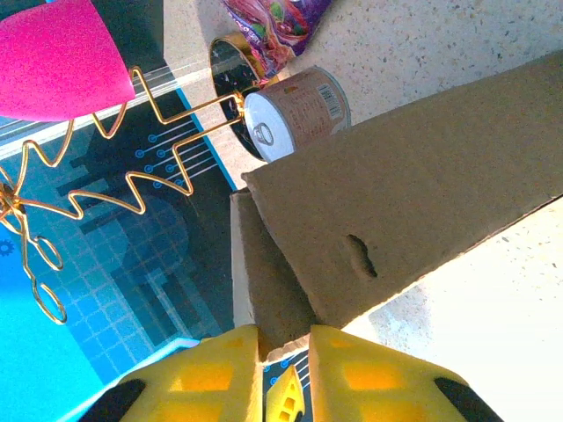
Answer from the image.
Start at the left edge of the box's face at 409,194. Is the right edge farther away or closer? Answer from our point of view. Farther away.
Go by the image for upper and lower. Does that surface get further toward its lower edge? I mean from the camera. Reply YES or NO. NO
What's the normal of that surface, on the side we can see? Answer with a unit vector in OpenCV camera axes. (0.10, -0.41, -0.91)
